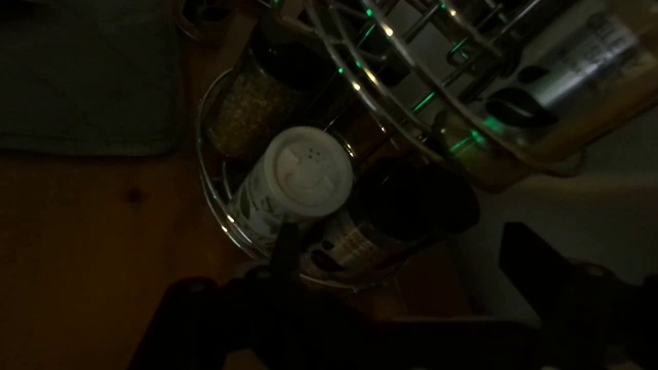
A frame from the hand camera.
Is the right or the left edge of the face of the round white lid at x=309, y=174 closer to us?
the left edge
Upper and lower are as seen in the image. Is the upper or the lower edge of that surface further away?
the upper edge
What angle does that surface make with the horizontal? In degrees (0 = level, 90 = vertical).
22 degrees
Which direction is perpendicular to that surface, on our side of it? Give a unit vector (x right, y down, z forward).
[0.30, -0.28, -0.91]
